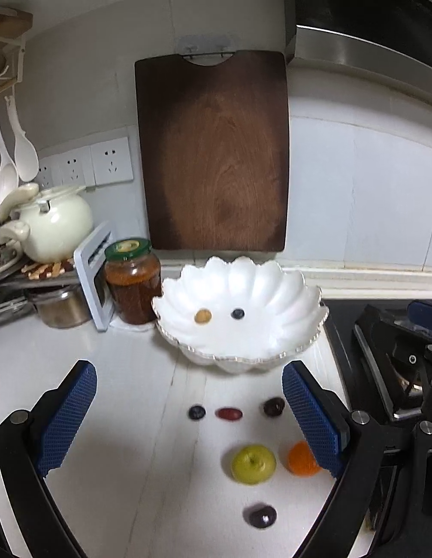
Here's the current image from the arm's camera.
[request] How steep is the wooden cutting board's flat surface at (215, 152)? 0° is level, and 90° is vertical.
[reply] 89°
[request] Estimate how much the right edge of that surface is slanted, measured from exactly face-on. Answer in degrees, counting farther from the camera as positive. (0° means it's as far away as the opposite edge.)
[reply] -4
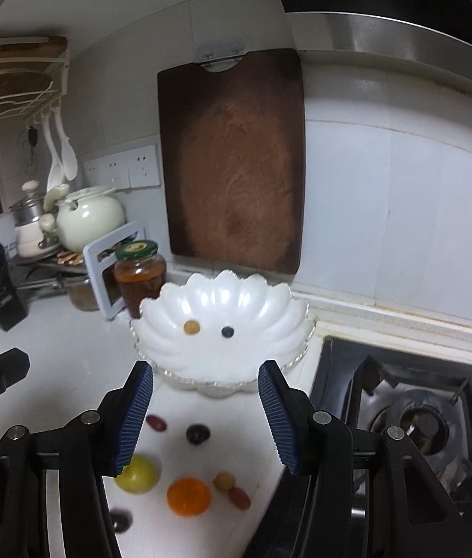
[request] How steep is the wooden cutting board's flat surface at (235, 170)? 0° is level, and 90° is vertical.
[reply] 89°
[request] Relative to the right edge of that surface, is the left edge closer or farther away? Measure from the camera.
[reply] farther away
